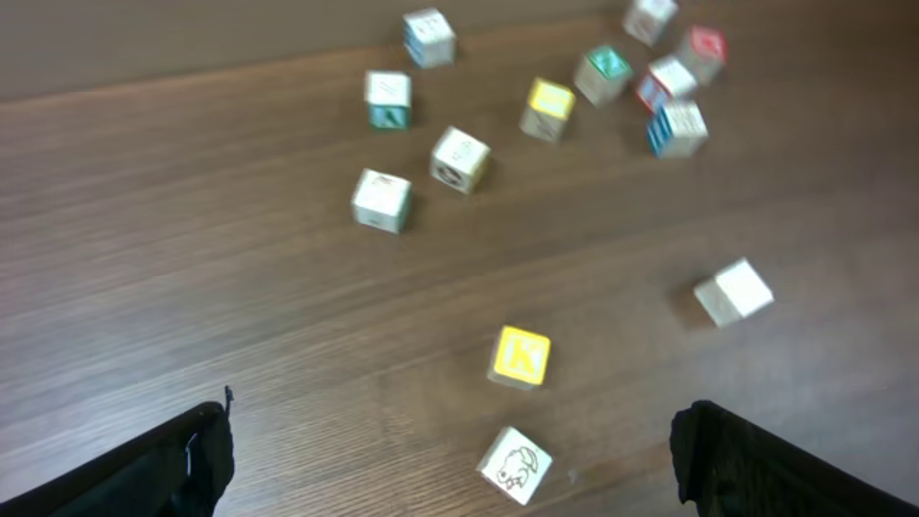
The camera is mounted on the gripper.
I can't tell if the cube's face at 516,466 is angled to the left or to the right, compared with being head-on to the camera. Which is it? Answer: right
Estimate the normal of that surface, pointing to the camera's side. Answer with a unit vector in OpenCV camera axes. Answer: (0.09, -0.38, -0.92)
